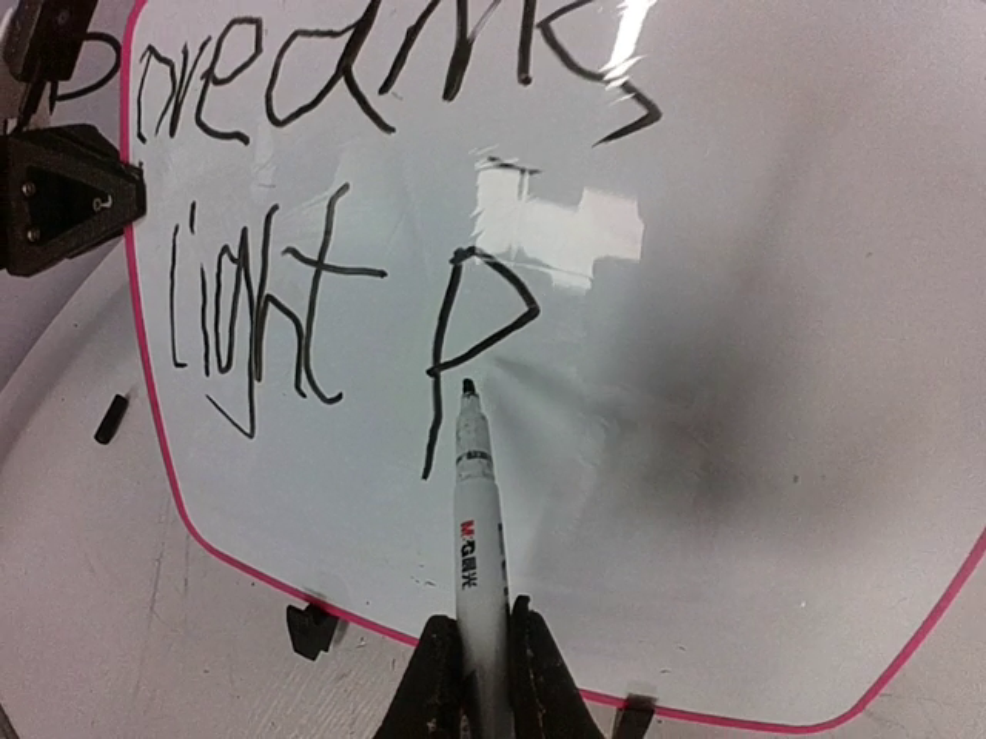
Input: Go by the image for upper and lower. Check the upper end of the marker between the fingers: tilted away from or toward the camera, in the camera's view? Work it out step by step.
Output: Ends: upper (472, 379); lower (490, 738)
Axis, lower to upper (right, down, forward): x=-0.06, y=-0.64, z=0.77
Result: Away
